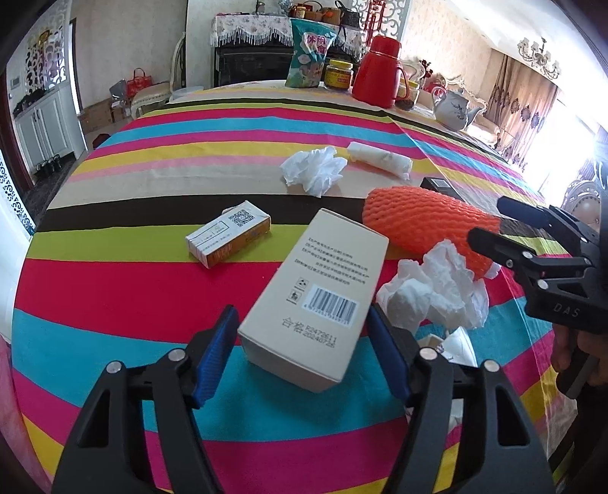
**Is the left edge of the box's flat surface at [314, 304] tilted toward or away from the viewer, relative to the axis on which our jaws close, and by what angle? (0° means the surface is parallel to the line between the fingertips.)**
7 degrees toward

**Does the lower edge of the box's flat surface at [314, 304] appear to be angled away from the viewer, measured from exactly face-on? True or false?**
false

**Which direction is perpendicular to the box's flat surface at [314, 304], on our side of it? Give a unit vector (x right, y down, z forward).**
x=0.14, y=-0.63, z=-0.76

